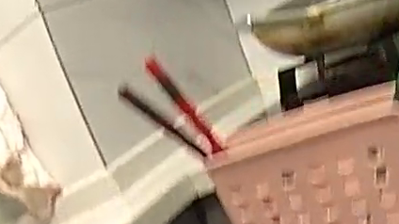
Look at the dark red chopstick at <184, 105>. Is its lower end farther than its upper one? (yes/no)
no
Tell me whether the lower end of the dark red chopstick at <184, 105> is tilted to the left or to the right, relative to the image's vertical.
to the right
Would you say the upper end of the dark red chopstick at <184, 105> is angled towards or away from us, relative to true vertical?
away from us
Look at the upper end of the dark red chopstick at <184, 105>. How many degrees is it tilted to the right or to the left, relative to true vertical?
14° to the left
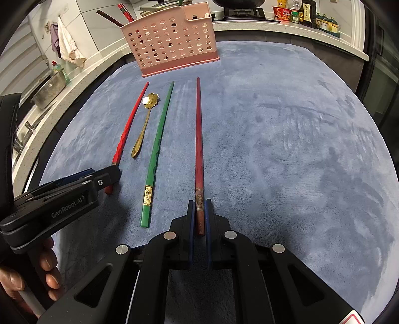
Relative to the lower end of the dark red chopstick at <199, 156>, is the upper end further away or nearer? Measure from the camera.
further away
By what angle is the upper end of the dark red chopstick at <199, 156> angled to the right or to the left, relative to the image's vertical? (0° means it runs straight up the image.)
1° to the left
